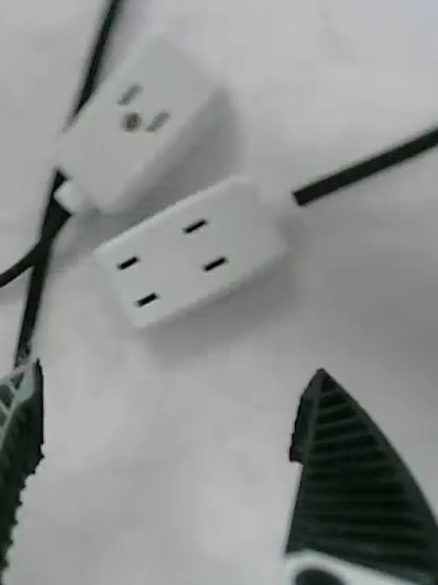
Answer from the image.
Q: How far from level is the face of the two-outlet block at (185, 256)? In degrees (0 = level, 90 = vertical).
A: 2°
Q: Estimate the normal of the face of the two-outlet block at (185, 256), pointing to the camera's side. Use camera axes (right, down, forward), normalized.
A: [-0.02, 0.15, -0.99]
